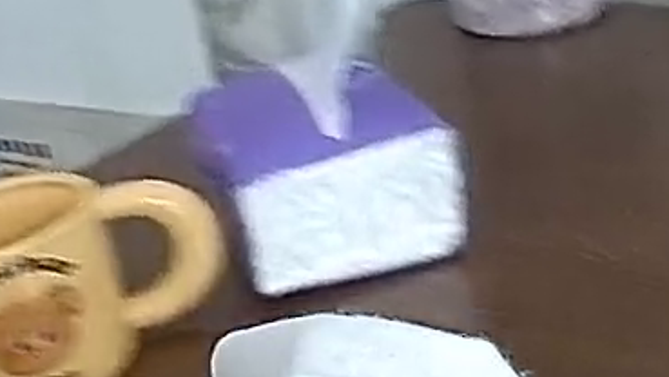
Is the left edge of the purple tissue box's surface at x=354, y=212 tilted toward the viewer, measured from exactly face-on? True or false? True.
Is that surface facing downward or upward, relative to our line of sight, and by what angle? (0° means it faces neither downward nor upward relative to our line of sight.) Down by 23°.
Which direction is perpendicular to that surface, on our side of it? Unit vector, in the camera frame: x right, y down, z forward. x=0.24, y=0.36, z=-0.90
